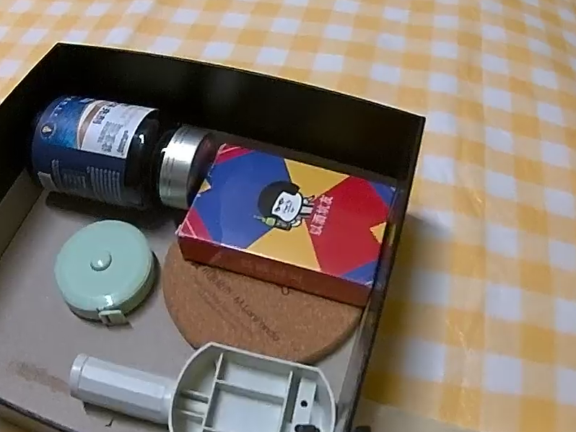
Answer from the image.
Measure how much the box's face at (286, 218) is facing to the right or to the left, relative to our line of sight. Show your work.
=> Normal (right, down, forward): [0.00, -0.57, -0.82]
Result: 0 deg
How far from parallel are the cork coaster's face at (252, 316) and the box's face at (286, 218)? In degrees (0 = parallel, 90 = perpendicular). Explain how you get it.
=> Normal (right, down, forward): [-0.05, -0.54, -0.84]
Other normal: [0.00, -0.57, -0.82]
Result: 4 deg
